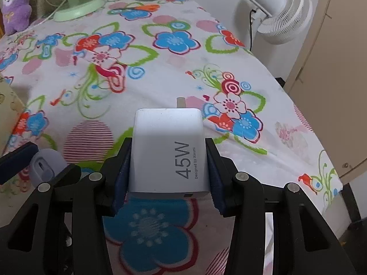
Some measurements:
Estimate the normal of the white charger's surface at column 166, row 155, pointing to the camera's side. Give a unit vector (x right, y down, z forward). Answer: x=0.01, y=-0.42, z=-0.91
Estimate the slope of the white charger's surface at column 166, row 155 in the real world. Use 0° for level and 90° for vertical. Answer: 6 deg.
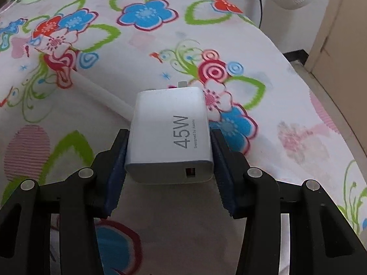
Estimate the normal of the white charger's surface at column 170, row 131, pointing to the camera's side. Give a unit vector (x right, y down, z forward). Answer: x=-0.03, y=-0.49, z=-0.87
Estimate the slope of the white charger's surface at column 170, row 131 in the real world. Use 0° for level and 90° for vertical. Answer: 4 deg.
